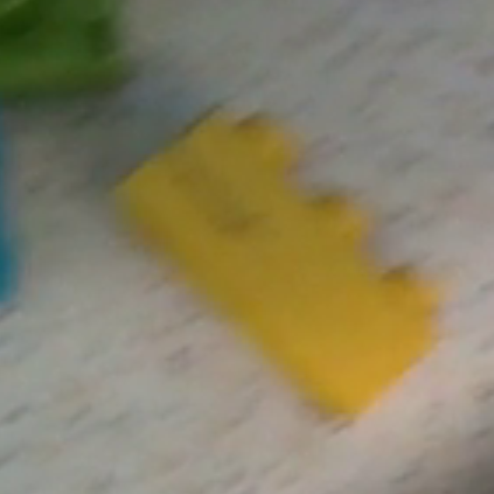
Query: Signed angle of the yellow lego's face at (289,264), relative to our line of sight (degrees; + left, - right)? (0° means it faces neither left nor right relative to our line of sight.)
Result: -4
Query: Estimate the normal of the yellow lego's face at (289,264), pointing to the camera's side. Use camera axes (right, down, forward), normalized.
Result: (0.04, -0.10, -0.99)
